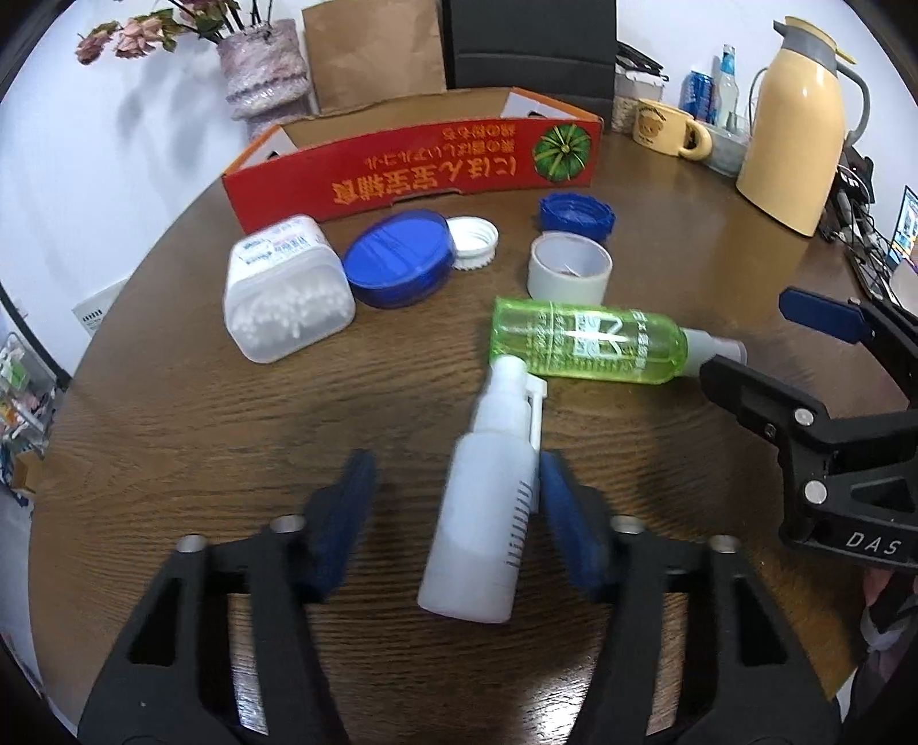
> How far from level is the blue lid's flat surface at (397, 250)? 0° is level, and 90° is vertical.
12°
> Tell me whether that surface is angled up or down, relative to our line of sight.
up
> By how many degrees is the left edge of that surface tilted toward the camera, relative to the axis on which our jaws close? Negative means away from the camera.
-13
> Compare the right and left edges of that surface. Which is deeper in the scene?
the left edge
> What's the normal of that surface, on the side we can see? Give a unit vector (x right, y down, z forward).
x=-0.20, y=-0.49, z=-0.85
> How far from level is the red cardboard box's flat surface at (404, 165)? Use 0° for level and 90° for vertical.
87°
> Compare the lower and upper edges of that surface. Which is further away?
the lower edge
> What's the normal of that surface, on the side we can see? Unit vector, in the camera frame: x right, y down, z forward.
x=0.24, y=0.80, z=-0.55
